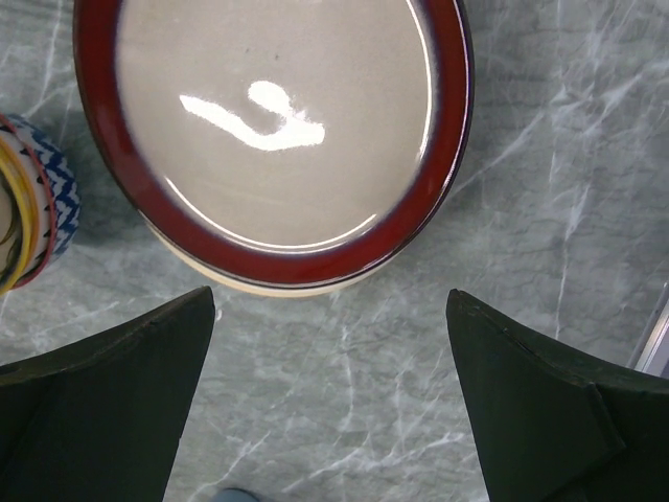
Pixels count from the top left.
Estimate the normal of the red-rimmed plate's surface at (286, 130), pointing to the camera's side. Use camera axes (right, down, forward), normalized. [-0.30, 0.44, -0.85]
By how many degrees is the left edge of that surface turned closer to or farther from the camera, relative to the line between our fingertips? farther from the camera by 16°
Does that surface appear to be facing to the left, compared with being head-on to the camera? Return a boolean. true
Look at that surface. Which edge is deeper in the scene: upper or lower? the lower edge
